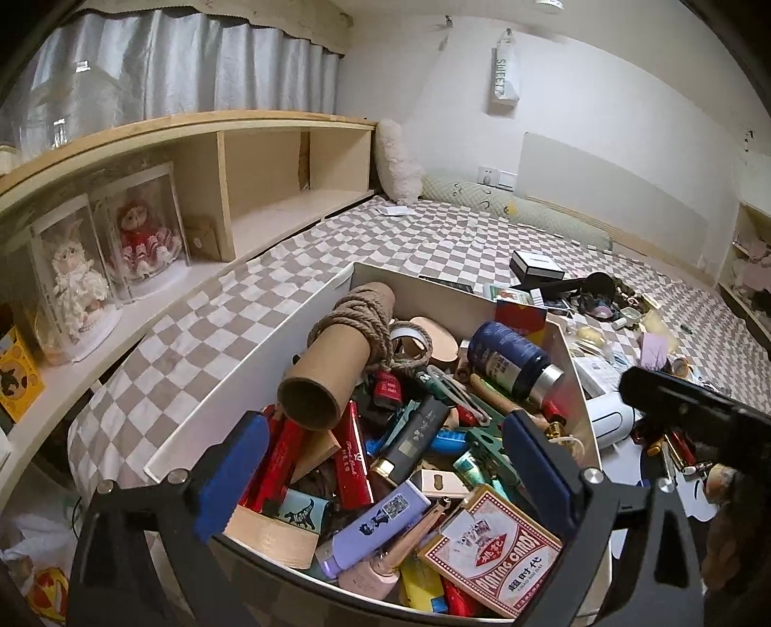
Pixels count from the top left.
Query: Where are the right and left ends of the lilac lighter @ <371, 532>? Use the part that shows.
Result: <419, 491> and <319, 568>
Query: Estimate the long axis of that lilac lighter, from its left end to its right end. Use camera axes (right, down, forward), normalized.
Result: x=0.74, y=-0.58, z=0.33
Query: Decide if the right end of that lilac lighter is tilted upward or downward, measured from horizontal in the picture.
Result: upward
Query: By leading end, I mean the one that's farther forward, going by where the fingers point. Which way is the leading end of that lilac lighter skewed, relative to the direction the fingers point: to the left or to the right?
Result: to the right
